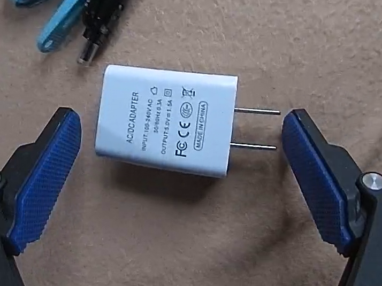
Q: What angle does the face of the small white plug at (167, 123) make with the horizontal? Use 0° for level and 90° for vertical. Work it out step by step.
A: Normal (right, down, forward): [-0.12, 0.08, -0.99]
Up: [-0.10, 0.13, -0.99]
Result: 3 degrees
